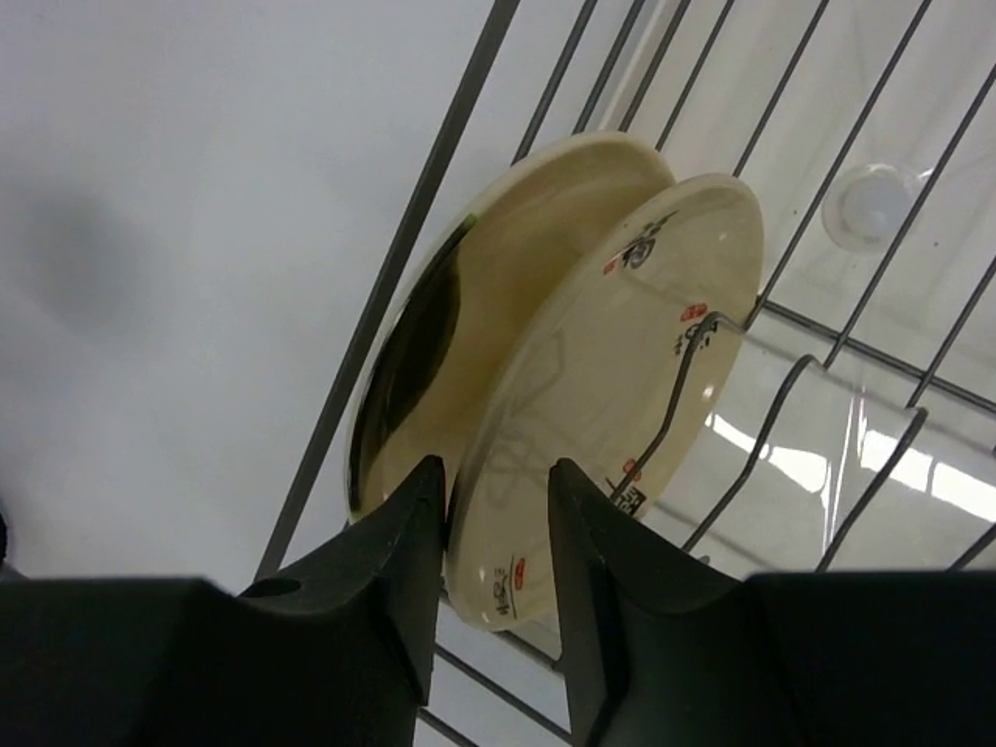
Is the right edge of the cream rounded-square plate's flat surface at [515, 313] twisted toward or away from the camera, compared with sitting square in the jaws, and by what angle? Away by 37°
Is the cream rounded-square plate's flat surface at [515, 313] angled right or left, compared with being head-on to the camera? Right
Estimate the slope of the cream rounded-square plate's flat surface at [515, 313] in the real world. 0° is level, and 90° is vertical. 62°
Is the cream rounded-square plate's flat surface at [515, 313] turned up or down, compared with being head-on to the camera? Down
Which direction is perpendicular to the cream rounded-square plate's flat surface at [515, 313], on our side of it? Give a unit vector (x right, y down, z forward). [0.60, 0.40, -0.69]
